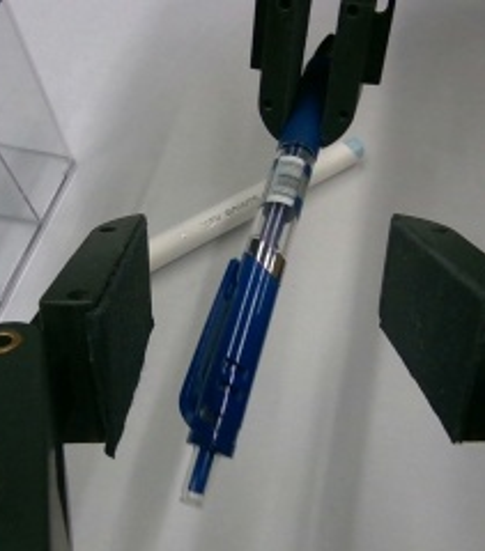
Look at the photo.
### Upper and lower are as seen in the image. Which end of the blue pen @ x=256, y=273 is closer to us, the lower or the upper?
lower

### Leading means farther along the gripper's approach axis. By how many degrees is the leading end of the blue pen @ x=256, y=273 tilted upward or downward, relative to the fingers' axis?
up by 41°

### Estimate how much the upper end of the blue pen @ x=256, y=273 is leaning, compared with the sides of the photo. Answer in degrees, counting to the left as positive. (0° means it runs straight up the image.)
-17

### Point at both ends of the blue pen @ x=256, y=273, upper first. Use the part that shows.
x=328, y=42 and x=185, y=500

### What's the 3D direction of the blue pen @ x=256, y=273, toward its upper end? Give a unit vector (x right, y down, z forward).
x=0.27, y=-0.82, z=0.50

